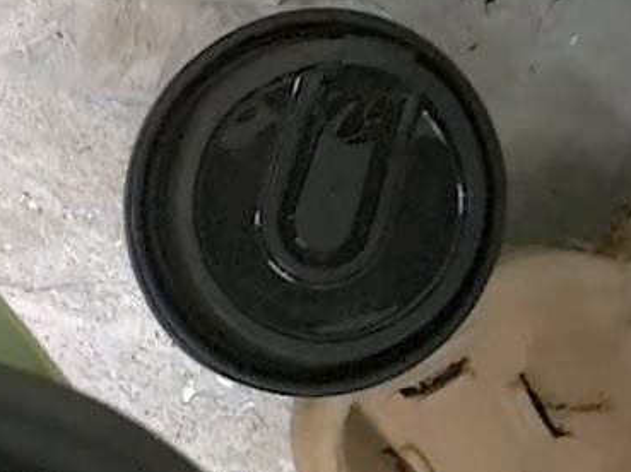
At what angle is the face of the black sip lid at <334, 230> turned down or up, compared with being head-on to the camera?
Down by 1°.
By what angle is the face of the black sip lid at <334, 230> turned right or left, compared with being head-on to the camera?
Right by 17°.
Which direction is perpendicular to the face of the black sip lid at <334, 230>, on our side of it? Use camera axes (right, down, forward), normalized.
x=0.27, y=0.03, z=-0.96
